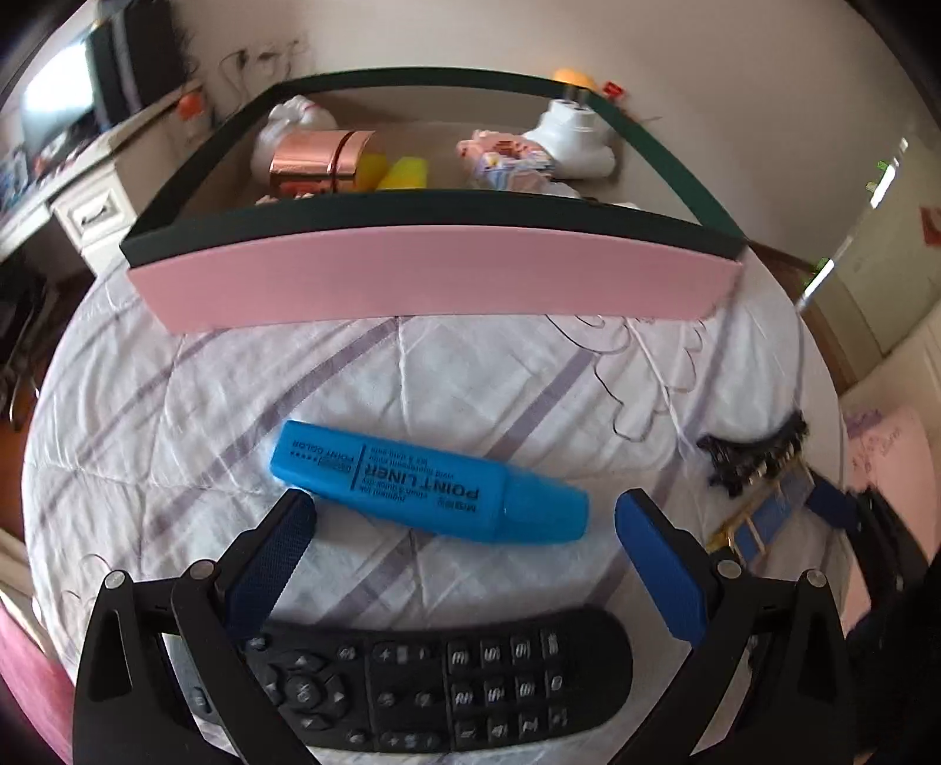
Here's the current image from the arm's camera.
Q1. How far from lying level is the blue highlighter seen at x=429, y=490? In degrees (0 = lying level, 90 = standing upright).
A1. 1°

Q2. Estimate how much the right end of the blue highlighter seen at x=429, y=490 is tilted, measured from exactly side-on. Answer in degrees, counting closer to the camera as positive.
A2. 4

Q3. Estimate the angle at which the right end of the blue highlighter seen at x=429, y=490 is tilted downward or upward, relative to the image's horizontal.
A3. down by 13°

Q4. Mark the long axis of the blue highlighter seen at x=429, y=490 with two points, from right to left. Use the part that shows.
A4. x=588, y=519 and x=274, y=446

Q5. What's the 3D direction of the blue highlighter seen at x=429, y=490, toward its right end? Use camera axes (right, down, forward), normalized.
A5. x=0.98, y=0.21, z=-0.02

